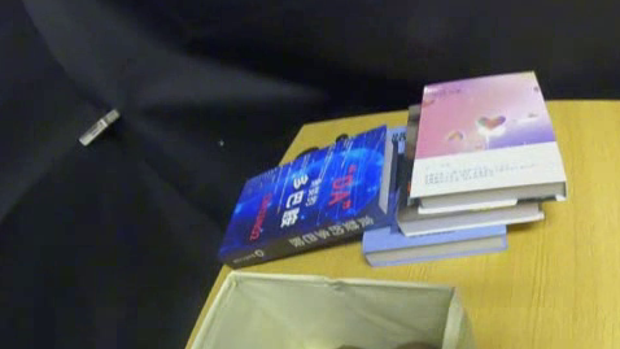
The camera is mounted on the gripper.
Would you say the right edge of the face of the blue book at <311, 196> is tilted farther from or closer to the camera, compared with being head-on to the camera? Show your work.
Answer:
Normal (right, down, forward): (-0.59, -0.64, -0.49)
Result: Closer to the camera.
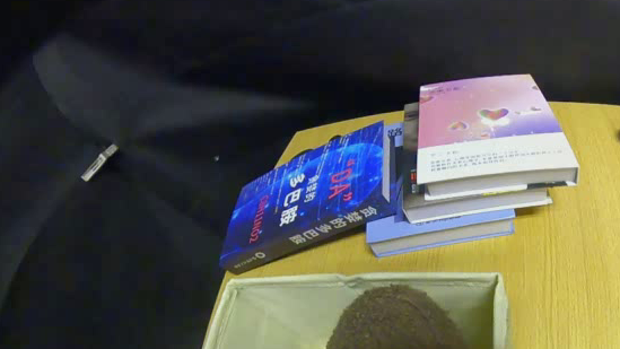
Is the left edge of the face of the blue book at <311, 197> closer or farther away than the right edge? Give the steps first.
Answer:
Normal (right, down, forward): (-0.62, -0.60, -0.50)
Result: Farther away.
